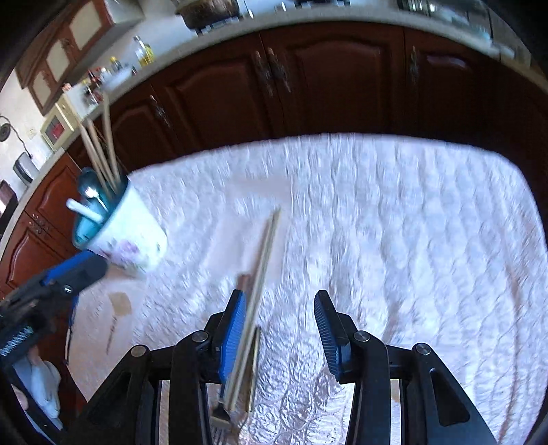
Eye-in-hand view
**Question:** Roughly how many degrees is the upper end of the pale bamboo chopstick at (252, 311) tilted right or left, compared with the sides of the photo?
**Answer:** Right by 13 deg

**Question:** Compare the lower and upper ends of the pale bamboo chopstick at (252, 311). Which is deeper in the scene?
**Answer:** Upper

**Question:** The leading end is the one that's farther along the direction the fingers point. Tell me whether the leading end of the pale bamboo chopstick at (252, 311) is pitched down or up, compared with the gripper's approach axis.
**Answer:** Up

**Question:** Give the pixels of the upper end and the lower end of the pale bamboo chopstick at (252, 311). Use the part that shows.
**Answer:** (276, 207) and (230, 412)

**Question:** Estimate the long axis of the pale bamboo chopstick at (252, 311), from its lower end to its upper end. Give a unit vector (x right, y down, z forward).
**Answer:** x=0.19, y=-0.79, z=0.59

